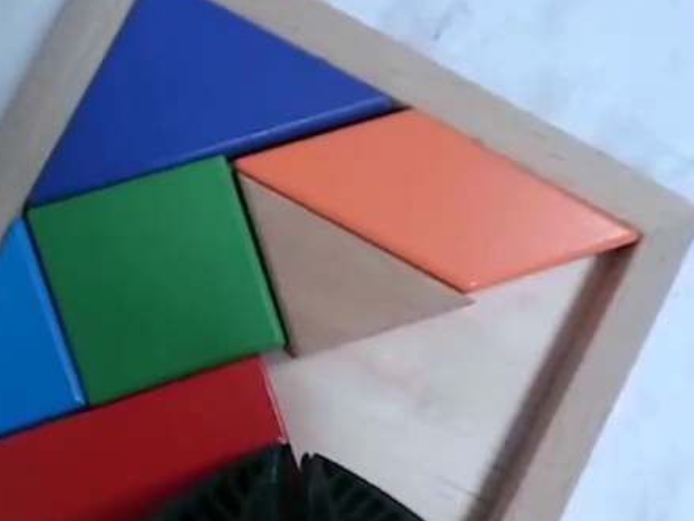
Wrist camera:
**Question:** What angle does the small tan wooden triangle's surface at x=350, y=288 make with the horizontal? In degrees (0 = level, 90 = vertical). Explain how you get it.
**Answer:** Normal (right, down, forward): (0.22, -0.12, -0.97)
Up: (0.14, -0.19, -0.97)
Result: 6 degrees.

